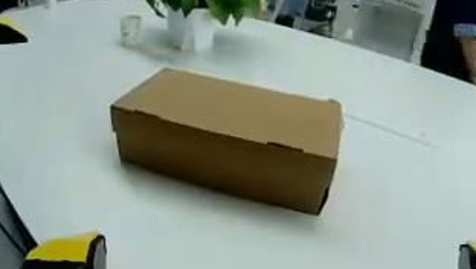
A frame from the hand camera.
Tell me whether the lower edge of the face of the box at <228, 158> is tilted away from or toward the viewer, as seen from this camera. Away from the viewer
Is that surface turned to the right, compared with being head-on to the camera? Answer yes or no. No
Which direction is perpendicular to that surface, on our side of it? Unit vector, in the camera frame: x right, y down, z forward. (-0.31, 0.49, -0.81)
